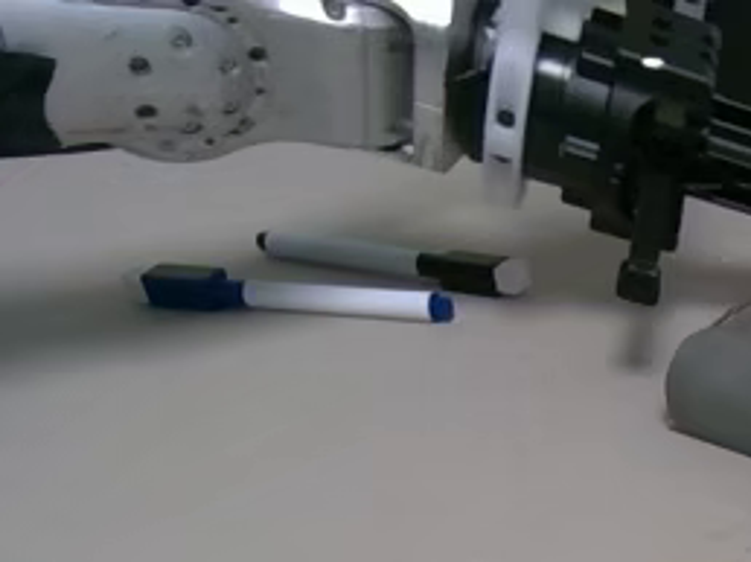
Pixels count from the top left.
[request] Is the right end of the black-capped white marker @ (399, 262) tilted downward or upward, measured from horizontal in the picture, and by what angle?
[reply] 9 deg downward.
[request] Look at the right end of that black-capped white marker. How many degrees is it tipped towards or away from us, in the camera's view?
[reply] 39 deg towards us.
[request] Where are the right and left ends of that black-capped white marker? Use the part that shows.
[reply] (528, 282) and (257, 240)
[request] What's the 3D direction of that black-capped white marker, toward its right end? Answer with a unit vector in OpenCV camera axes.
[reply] [0.77, 0.07, -0.64]
